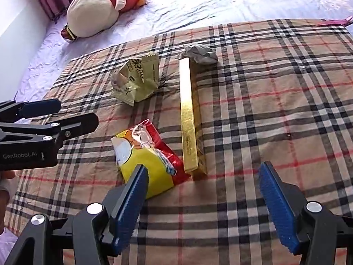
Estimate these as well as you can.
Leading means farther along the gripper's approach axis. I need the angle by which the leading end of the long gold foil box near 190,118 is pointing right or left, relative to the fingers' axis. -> 7 degrees left.
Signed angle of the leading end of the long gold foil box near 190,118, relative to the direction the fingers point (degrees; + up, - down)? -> 35
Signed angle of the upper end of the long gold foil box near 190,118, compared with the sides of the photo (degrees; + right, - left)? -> -4
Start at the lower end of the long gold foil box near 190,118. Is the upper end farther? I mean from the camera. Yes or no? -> Yes.
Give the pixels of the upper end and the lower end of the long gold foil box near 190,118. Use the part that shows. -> 186,57 and 195,178
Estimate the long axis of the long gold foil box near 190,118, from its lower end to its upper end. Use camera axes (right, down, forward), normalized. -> [-0.02, -0.81, 0.58]
